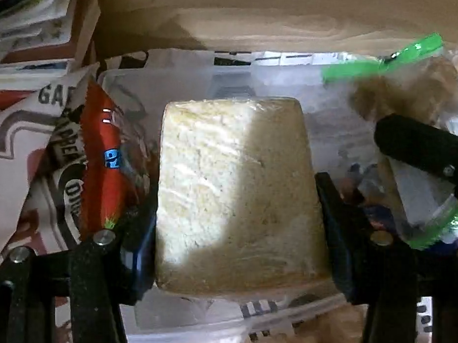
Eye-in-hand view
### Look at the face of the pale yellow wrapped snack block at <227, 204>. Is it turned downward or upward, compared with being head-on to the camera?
up

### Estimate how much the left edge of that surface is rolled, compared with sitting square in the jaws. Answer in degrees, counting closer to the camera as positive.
6

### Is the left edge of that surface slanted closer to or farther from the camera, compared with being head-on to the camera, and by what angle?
closer by 4°

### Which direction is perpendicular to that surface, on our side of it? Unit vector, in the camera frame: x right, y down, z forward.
[0.07, -0.41, -0.91]

